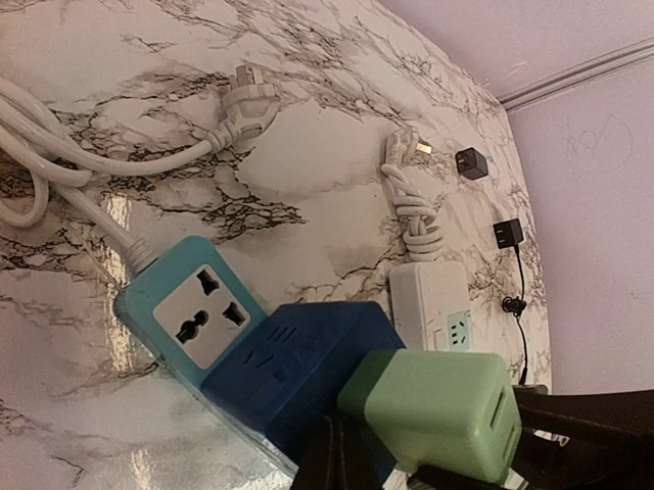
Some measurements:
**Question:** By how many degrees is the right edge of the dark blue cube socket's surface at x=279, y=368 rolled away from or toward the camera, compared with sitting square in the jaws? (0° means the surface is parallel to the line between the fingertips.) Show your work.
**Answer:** Normal (right, down, forward): x=-0.49, y=-0.80, z=-0.34
Line between the fingertips: x=1.00, y=-0.02, z=-0.03
Result: 28° toward

